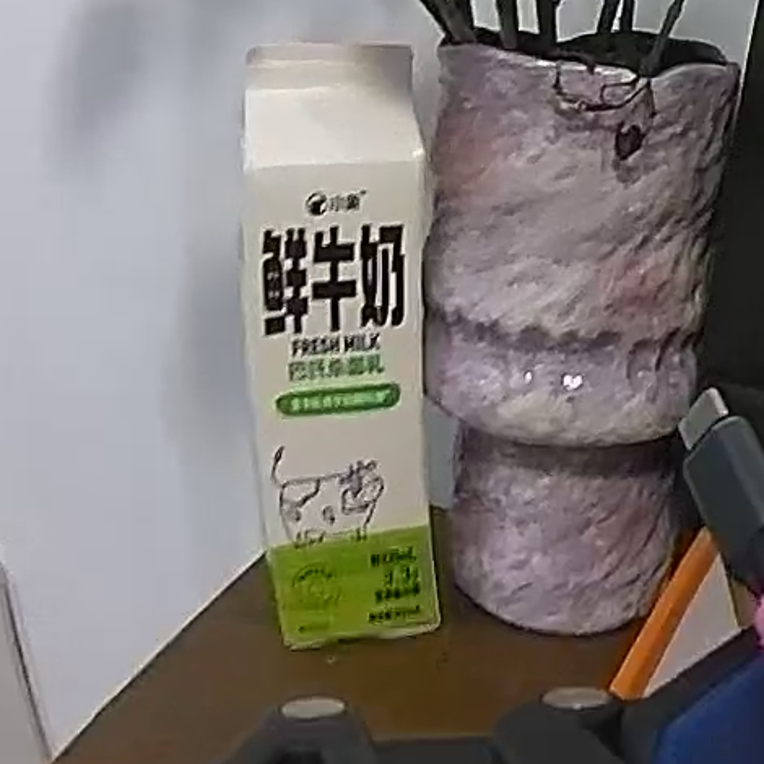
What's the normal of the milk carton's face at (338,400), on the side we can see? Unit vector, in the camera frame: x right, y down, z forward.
x=0.15, y=0.34, z=-0.93

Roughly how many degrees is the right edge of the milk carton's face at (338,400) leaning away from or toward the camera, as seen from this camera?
away by 7°

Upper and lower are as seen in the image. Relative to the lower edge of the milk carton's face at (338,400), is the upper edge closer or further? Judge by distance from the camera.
closer

